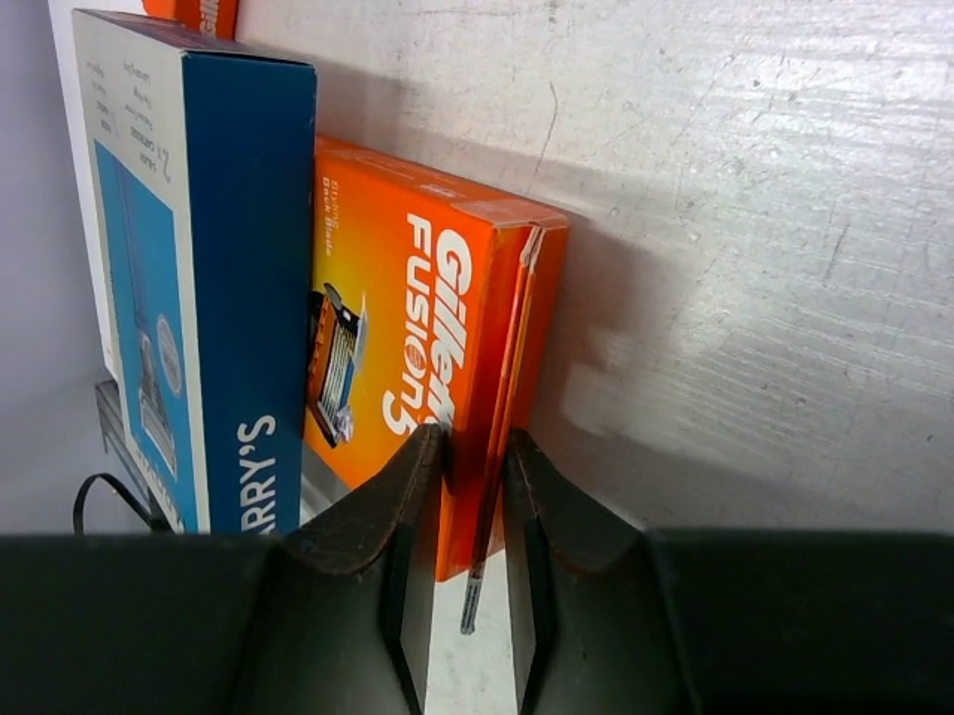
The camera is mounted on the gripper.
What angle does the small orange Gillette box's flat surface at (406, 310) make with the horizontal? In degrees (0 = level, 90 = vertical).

1°.

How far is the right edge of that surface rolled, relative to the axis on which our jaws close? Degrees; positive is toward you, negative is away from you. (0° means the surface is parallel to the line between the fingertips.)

48

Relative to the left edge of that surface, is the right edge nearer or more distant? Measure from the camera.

Nearer.

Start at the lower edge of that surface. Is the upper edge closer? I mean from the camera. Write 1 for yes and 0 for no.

1

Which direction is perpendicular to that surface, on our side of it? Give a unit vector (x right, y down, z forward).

[-0.74, 0.20, -0.64]

